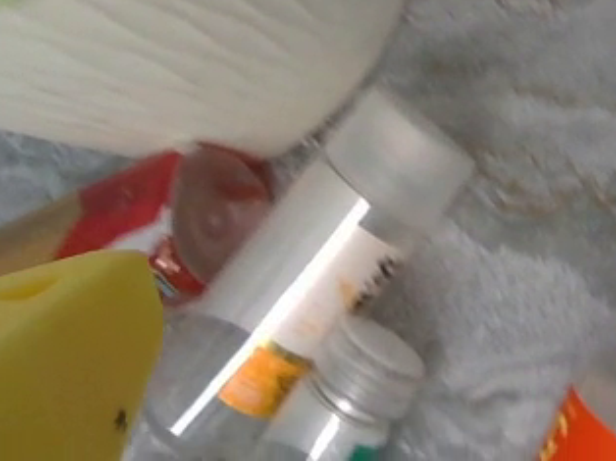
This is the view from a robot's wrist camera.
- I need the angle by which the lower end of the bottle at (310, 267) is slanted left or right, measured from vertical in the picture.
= left by 38 deg
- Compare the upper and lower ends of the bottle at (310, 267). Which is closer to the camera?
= the upper end
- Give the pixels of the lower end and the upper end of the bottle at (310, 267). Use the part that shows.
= (169, 447) and (425, 119)
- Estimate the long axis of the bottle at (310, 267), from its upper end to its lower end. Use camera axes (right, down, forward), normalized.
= x=-0.59, y=0.76, z=0.28
